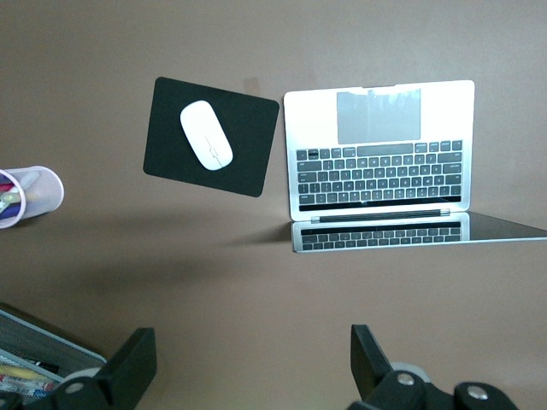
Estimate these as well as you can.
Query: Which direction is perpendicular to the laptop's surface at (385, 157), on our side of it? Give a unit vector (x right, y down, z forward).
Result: (-0.02, 0.16, -0.99)
